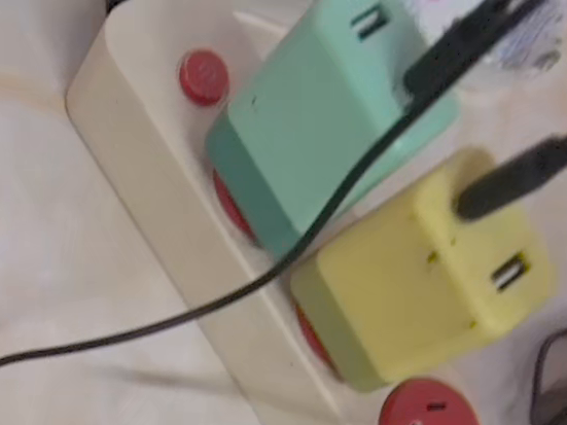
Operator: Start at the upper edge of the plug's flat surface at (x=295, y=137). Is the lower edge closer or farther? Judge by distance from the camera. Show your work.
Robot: Normal (right, down, forward): x=-0.58, y=0.31, z=-0.76
Result: Farther.
